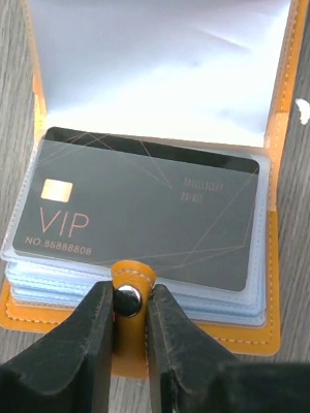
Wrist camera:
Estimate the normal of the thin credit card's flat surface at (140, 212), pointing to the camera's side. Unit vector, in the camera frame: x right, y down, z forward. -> x=0.01, y=-0.33, z=-0.94
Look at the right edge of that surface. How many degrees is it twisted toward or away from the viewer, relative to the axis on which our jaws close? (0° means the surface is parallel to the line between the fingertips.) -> toward by 2°
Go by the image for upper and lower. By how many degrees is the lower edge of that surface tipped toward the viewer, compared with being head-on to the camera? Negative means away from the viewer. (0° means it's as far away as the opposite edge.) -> 18
